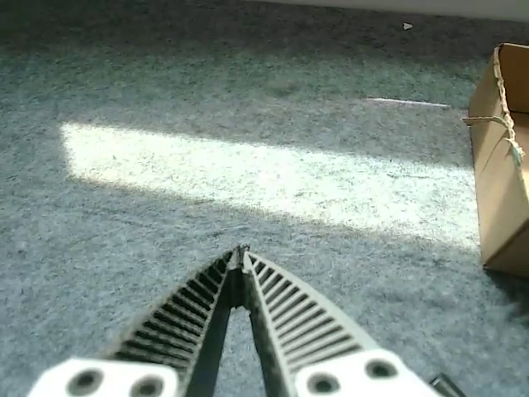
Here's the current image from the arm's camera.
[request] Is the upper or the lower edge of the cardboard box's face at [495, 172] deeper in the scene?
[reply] the upper edge
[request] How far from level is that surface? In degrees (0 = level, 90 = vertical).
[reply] 87°
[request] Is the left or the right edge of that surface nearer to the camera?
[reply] the right edge
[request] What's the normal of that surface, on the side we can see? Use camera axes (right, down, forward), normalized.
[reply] [-0.97, -0.17, 0.20]
